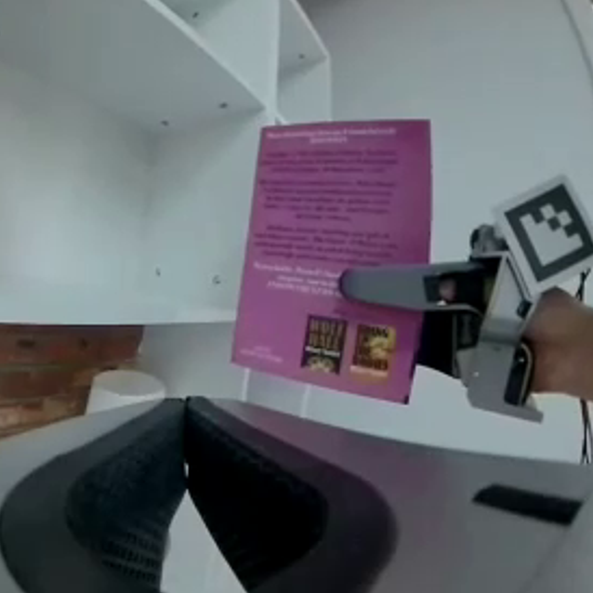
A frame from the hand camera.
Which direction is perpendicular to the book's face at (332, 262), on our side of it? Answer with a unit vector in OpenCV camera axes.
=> x=-0.21, y=-0.04, z=-0.98
